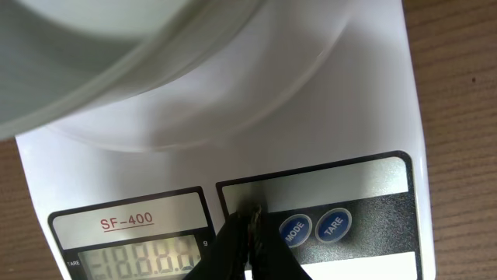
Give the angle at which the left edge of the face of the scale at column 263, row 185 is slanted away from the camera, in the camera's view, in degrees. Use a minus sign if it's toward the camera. 3
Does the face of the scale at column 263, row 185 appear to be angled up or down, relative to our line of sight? Down
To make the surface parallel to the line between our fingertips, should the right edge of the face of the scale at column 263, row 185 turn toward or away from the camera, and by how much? Turn it away from the camera by 6°
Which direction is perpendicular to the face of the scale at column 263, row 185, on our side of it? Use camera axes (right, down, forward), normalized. (-0.11, 0.18, -0.98)
